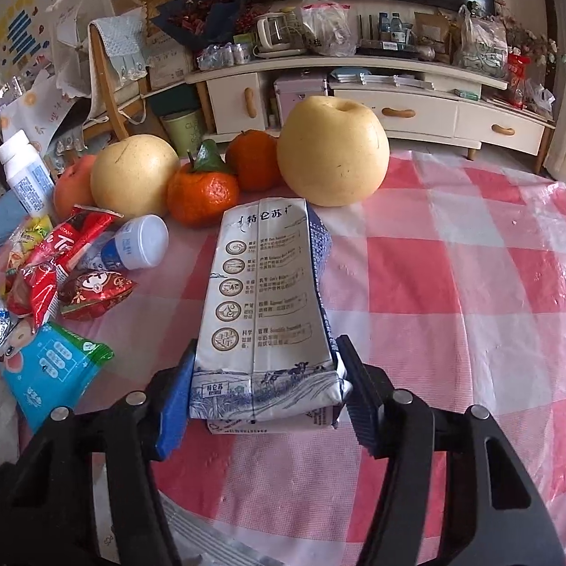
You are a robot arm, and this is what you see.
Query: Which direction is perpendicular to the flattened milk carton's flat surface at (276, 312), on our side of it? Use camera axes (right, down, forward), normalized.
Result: [-0.25, -0.62, -0.74]
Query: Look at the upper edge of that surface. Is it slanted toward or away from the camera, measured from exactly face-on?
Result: away from the camera
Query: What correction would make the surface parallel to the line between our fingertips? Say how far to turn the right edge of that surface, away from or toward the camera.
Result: turn it 17° away from the camera
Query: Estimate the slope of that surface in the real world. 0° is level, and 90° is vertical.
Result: 8°
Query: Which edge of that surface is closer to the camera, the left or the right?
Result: the right edge
